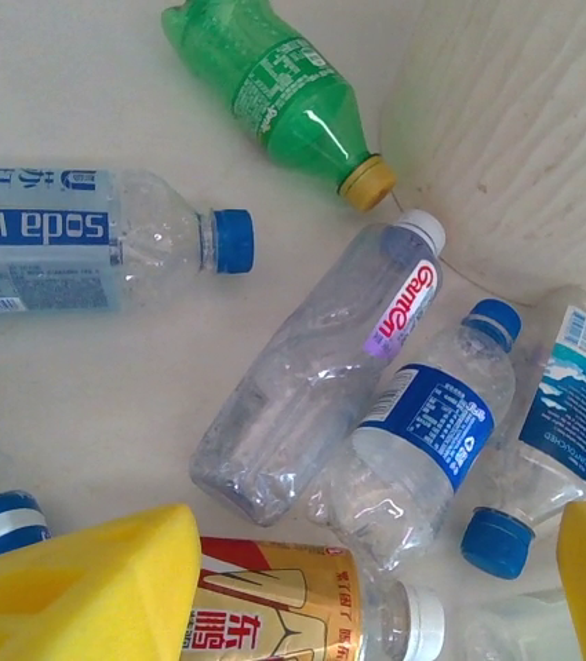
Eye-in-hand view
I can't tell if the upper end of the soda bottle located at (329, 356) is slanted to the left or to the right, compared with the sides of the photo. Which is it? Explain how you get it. Ends: upper (426, 212); lower (228, 506)
Result: To the right
